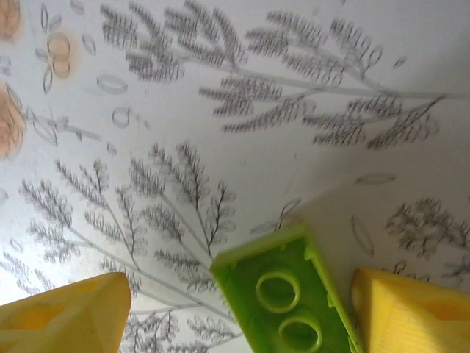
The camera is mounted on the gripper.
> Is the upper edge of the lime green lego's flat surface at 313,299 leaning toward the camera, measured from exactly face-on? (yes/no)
Yes
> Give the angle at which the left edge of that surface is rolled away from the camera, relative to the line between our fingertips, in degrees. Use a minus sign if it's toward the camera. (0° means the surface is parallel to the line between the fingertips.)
9
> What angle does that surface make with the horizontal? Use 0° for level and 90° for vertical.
3 degrees
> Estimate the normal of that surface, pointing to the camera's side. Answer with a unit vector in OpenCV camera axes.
[-0.15, 0.20, -0.97]
